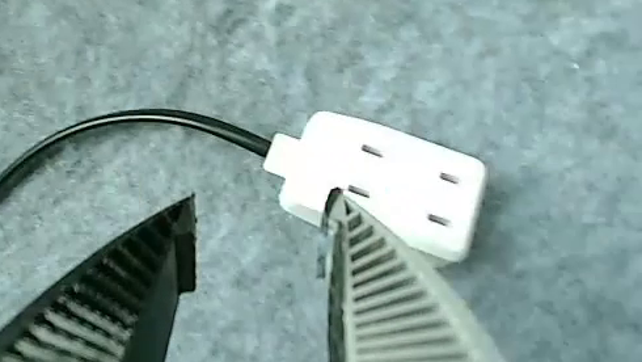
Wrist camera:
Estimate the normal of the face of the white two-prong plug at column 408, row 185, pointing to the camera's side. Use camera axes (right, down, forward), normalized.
[0.09, -0.09, -0.99]

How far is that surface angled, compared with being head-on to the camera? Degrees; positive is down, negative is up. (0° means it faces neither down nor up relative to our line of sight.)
-5

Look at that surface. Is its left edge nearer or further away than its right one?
Nearer

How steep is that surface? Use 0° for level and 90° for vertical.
17°

